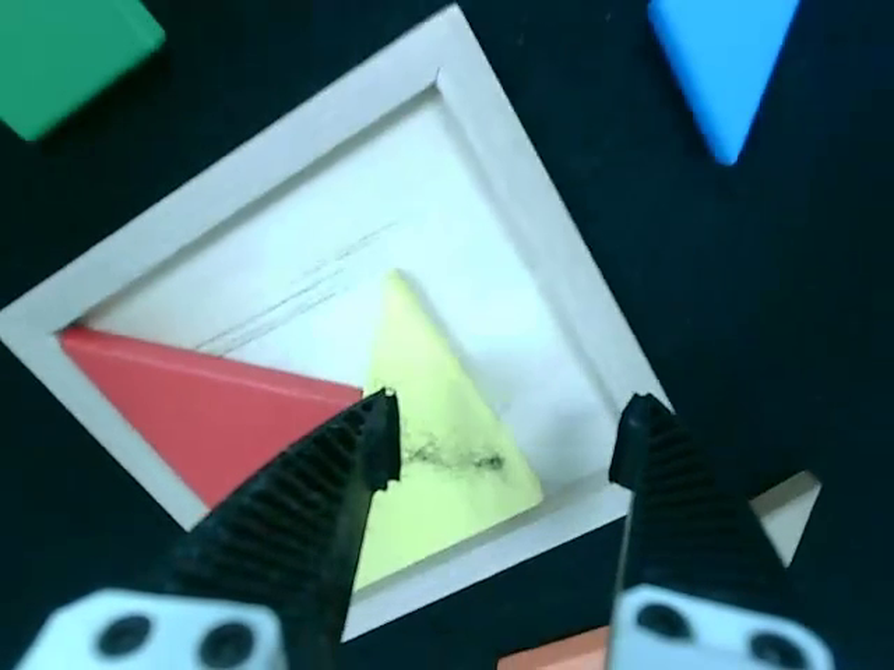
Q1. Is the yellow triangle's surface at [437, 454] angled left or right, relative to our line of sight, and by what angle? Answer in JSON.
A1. {"direction": "right", "degrees": 1}

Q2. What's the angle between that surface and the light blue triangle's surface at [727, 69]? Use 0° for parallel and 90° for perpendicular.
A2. 5 degrees

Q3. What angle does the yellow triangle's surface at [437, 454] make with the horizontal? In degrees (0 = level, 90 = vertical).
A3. 1 degree

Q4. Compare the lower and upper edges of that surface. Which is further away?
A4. the lower edge

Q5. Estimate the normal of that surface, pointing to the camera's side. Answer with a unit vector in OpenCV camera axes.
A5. (0.02, 0.40, -0.91)

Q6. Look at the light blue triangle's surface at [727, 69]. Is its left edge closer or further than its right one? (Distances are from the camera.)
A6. closer

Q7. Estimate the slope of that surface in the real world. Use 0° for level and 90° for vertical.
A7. 5 degrees

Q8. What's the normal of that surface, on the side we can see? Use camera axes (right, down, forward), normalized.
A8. (0.11, 0.37, -0.92)

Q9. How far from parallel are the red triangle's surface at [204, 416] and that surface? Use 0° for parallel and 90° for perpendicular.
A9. 8 degrees

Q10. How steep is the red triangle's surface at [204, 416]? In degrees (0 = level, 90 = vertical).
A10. 3 degrees

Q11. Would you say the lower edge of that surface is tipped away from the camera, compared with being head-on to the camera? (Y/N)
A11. Y

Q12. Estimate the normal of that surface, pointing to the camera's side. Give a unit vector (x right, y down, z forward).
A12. (0.02, 0.46, -0.89)

